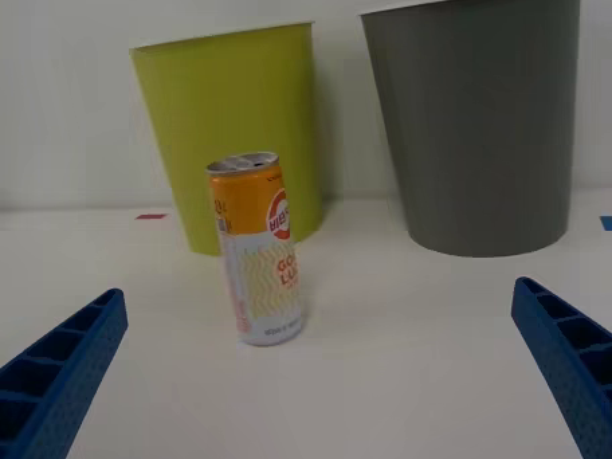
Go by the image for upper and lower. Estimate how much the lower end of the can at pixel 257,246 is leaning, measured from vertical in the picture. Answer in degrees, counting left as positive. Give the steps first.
Ends: lower 275,344; upper 240,154
Result: -10
